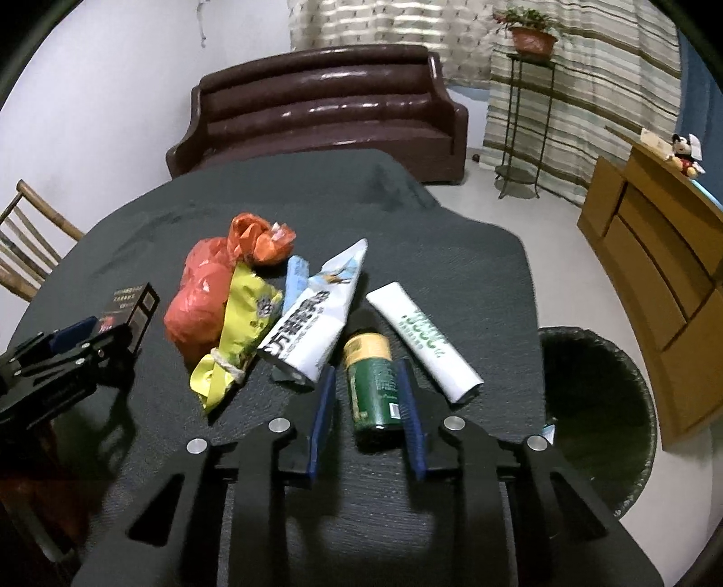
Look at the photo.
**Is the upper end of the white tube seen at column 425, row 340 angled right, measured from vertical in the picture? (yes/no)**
No

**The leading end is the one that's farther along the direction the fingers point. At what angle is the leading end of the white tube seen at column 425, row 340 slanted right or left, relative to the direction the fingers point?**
24 degrees left

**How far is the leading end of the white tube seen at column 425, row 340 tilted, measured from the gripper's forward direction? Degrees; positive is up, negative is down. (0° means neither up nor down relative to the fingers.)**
21

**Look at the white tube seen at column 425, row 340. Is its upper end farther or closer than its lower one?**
Farther

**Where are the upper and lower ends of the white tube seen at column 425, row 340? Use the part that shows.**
column 378, row 284 and column 471, row 396

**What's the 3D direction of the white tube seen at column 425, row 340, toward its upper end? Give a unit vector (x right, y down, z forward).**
(-0.37, -0.52, 0.77)

